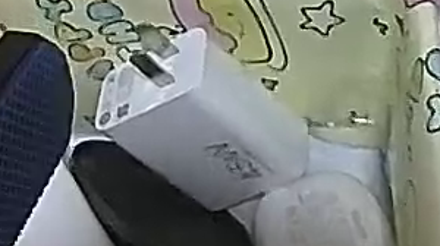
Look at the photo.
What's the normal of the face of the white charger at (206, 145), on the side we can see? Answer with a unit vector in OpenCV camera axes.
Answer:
(-0.06, 0.75, -0.66)
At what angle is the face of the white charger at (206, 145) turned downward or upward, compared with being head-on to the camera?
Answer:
downward by 50°
